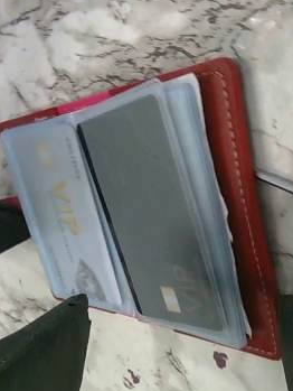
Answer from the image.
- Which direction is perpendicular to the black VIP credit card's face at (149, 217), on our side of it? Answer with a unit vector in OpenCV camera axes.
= x=-0.75, y=0.29, z=-0.59
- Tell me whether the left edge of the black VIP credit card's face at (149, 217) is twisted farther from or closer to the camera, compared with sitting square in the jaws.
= farther from the camera
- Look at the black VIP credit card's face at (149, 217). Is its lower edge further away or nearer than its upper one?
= further away
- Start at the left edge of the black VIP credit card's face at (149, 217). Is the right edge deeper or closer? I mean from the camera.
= closer
